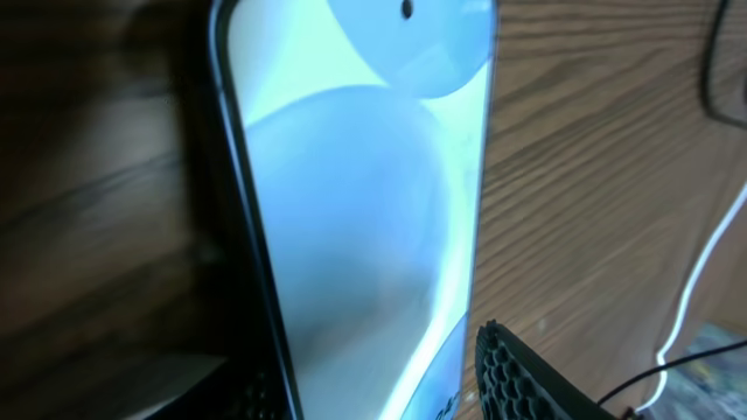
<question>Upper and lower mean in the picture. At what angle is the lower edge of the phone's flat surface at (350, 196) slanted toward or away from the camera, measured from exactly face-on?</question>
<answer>away from the camera by 20 degrees</answer>
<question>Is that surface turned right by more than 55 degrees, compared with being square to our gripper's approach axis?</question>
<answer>no</answer>
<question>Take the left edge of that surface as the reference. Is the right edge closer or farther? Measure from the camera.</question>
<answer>farther</answer>
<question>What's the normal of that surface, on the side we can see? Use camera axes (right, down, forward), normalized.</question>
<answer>[0.60, 0.31, -0.73]</answer>
